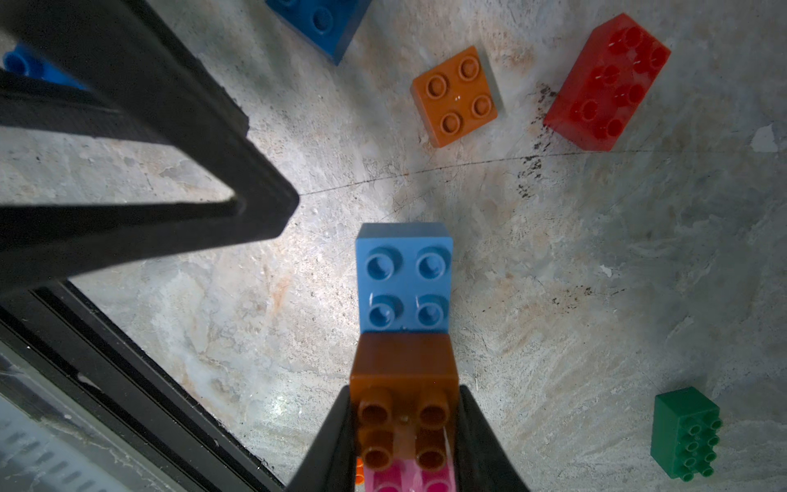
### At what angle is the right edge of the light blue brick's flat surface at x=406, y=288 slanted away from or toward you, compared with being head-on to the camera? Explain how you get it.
Normal (right, down, forward): [-0.05, 0.23, -0.97]
Result: 0°.

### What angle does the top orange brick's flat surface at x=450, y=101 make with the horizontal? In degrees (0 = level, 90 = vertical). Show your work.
Normal (right, down, forward): [0.04, 0.30, -0.95]
Up: [0.06, 0.33, -0.94]
Result: 2°.

